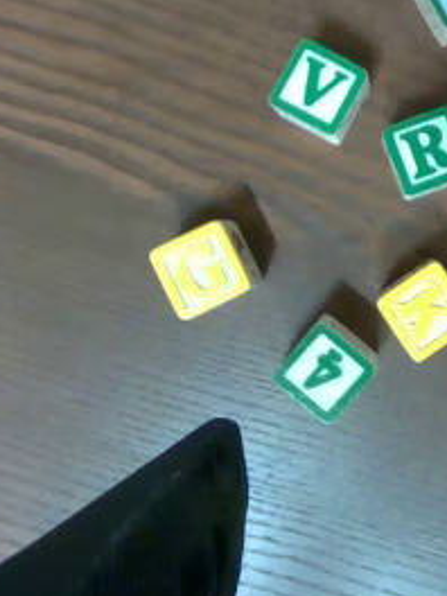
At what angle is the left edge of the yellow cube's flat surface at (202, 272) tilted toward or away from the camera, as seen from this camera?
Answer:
Away from the camera by 12 deg.
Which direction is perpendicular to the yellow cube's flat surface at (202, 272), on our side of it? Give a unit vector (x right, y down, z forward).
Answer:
[-0.18, 0.09, -0.98]
